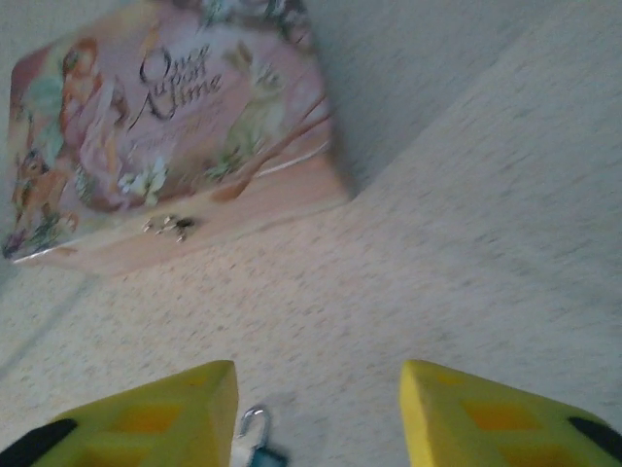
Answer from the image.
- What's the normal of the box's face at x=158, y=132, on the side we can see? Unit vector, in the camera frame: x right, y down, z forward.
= [-0.29, -0.24, -0.93]
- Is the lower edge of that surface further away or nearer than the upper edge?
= nearer
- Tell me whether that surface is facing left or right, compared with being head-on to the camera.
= left
